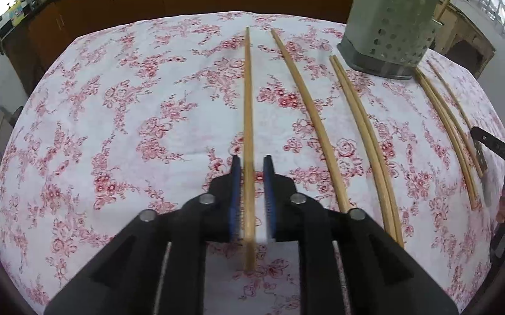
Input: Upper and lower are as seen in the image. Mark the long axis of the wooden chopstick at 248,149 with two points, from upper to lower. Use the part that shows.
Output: 247,26 and 250,270
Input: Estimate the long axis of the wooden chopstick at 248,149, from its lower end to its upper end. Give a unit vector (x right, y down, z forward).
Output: (-0.02, -0.90, 0.44)
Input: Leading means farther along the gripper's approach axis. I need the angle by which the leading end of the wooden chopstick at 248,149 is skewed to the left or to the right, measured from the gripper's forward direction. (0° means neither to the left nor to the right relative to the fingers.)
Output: 1° left
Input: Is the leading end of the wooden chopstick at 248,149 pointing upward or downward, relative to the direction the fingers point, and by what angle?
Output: 36° up
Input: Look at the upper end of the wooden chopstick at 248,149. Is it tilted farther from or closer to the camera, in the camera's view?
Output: farther
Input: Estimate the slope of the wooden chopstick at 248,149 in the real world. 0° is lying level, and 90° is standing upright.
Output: 1°
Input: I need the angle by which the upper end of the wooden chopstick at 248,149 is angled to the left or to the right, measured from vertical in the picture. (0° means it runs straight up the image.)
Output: 1° left
